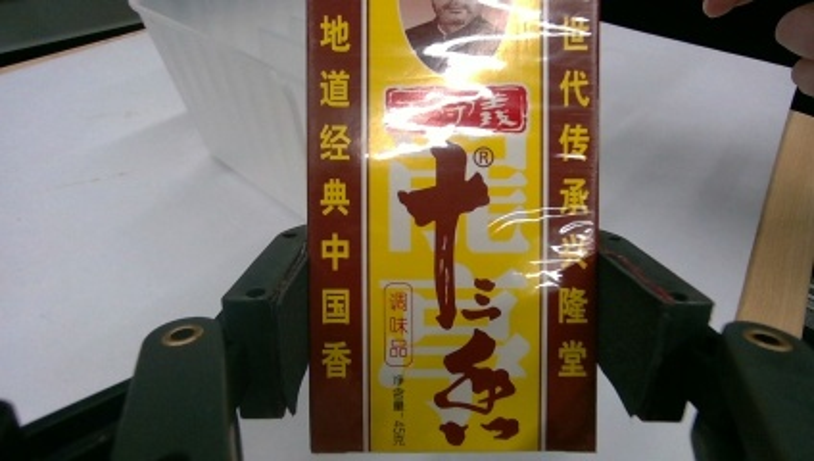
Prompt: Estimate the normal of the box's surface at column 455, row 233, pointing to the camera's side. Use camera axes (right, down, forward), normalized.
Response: x=-0.03, y=0.02, z=-1.00

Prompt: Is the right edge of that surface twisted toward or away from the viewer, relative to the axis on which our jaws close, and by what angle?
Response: 2 degrees toward the viewer

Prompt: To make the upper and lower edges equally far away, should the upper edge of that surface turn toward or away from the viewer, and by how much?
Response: turn it 2 degrees away from the viewer

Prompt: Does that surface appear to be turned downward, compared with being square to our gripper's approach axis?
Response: nope

